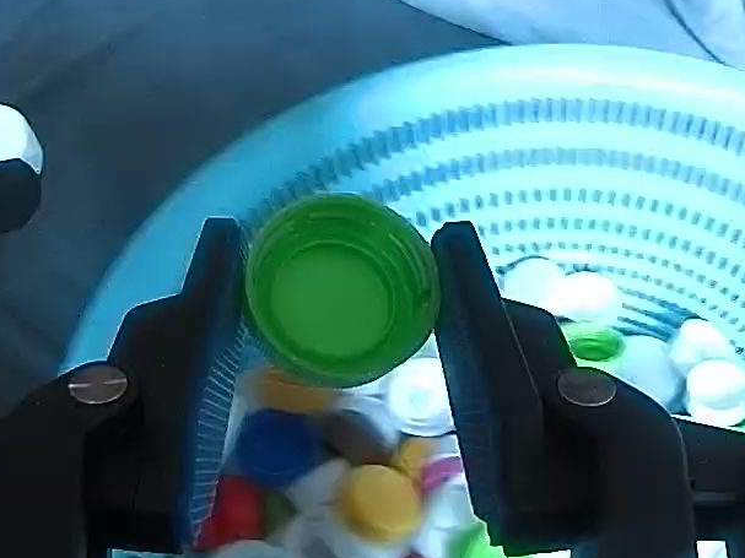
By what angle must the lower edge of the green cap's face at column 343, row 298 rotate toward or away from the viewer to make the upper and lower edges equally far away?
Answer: Turn it away from the viewer by 14°.
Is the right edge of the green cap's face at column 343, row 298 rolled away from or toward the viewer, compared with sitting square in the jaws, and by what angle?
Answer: Toward by 1°.
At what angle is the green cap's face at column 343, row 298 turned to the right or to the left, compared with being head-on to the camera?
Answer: Right by 1°.
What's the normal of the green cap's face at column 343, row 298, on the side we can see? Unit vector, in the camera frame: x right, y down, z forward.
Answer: x=0.05, y=-0.26, z=-0.96
